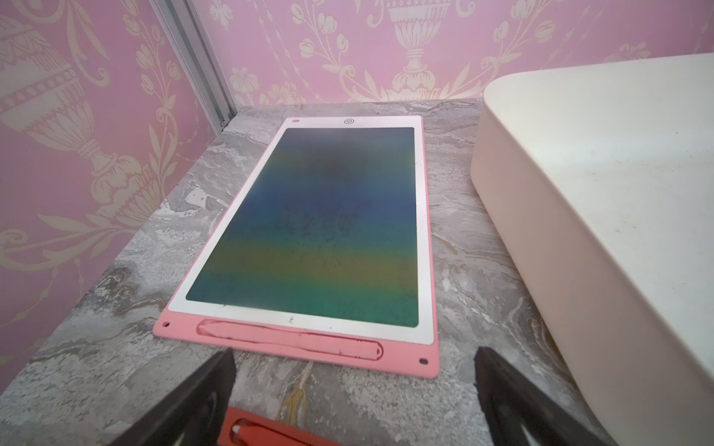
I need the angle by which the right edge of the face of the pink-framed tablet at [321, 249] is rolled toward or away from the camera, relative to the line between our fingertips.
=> toward by 5 degrees
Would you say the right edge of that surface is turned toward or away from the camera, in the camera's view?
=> toward
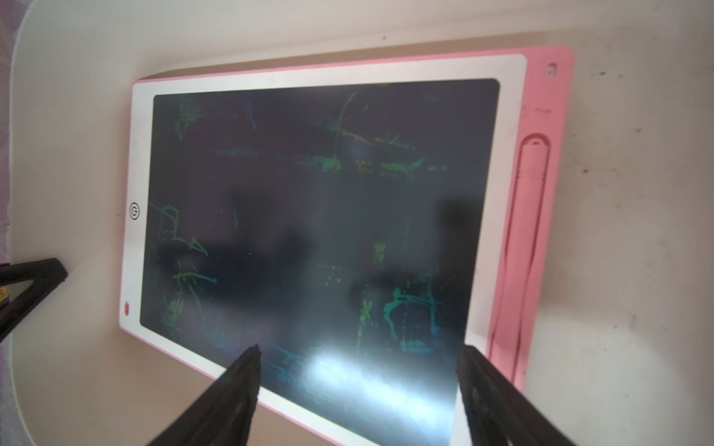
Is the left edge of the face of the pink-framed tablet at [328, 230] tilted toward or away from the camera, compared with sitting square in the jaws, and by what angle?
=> away by 19 degrees
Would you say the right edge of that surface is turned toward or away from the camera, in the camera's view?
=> toward
